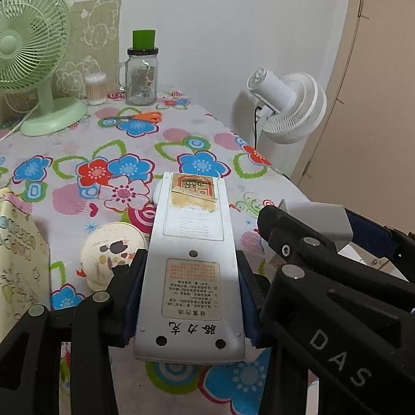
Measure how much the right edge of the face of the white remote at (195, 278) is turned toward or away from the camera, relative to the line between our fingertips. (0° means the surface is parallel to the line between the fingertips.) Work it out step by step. Normal (right, down, forward): x=0.19, y=-0.72, z=-0.67
Line between the fingertips: x=0.99, y=0.00, z=0.10
Result: away from the camera by 7 degrees
